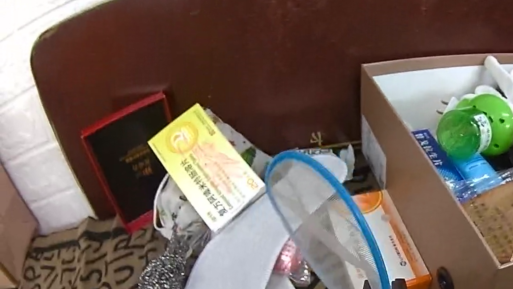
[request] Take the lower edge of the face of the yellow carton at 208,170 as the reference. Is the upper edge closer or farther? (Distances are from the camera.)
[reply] farther
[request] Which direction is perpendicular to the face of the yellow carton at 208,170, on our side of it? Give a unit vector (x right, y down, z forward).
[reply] (-0.03, -0.37, -0.93)
